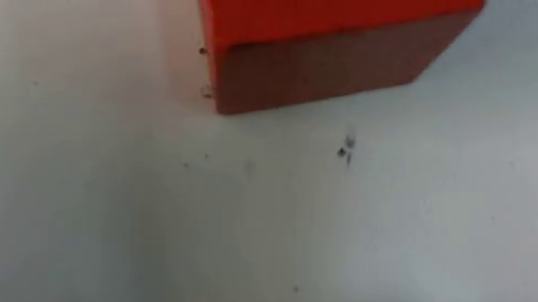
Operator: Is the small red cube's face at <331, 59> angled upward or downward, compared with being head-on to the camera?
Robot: Down.
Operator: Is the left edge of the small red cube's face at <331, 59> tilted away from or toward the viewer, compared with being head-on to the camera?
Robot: Toward.
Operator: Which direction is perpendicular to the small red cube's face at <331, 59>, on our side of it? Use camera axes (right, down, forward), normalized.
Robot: x=0.14, y=0.97, z=-0.20
